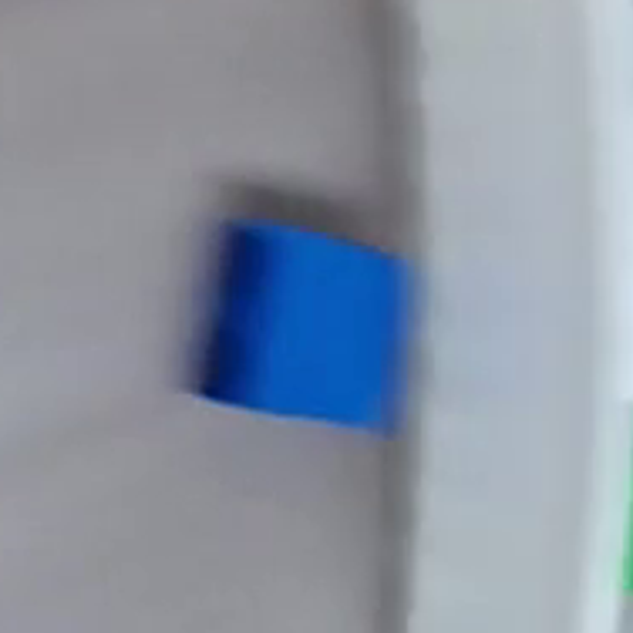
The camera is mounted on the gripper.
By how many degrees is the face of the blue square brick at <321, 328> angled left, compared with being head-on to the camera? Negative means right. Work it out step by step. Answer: Normal (right, down, forward): (0.68, 0.13, -0.72)
Result: -44
